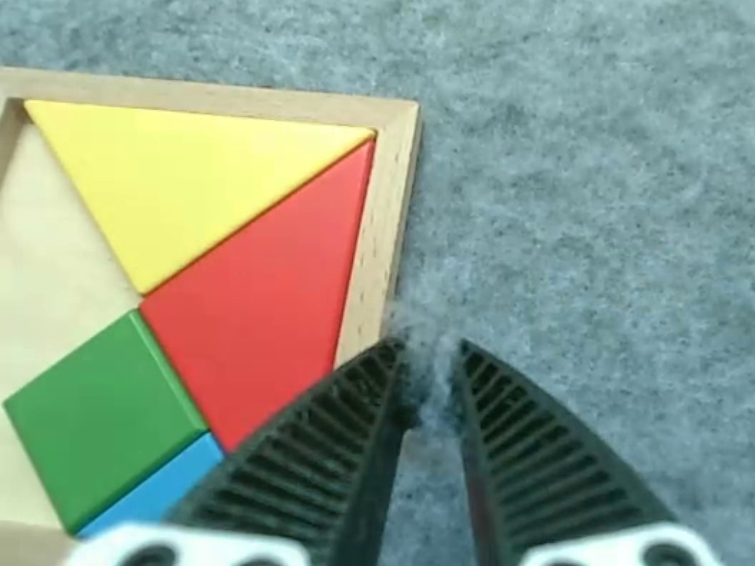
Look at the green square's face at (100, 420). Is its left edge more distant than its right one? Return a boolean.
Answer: True
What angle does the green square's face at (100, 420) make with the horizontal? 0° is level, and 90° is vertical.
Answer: 0 degrees.
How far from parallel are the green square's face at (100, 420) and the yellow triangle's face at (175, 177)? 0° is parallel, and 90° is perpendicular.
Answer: 1 degree.
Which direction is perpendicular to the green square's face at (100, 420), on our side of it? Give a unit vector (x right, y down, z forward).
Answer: (-0.18, -0.24, -0.95)
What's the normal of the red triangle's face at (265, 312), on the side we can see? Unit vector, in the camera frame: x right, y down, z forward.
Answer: (-0.17, -0.24, -0.96)
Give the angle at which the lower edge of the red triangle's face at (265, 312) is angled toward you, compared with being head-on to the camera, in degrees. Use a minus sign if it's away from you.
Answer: 12
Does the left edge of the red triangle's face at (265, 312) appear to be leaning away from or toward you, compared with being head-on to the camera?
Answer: Away.
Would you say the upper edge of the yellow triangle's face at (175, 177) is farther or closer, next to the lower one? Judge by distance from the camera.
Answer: Farther.
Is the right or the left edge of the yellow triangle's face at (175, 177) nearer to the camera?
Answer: Right.
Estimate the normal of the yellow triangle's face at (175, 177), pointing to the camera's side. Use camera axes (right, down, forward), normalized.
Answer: (-0.18, -0.25, -0.95)
